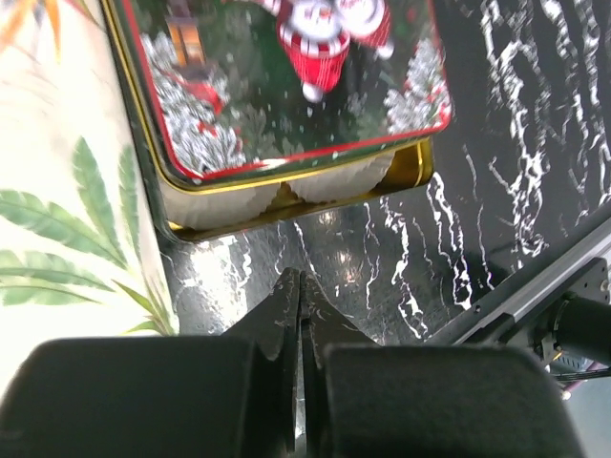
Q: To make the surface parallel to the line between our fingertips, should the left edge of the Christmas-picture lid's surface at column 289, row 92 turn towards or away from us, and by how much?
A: Turn it away from us by 27°.
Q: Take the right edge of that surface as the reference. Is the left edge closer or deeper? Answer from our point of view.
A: Closer.
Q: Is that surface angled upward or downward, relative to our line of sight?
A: Up.
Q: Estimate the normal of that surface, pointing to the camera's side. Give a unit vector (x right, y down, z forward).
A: x=0.46, y=-0.09, z=-0.88
